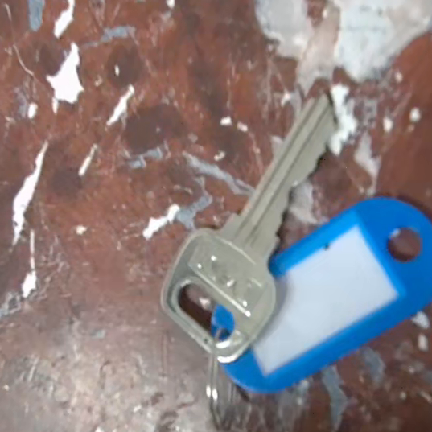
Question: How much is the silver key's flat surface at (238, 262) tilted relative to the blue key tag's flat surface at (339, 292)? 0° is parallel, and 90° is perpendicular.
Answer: 10 deg

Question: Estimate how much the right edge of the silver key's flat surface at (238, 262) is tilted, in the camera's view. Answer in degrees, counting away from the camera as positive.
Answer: -22

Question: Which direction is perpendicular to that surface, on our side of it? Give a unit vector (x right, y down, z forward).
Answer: [-0.41, -0.18, -0.90]

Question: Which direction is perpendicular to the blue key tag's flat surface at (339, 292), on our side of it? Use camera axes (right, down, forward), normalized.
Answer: [-0.30, -0.06, -0.95]

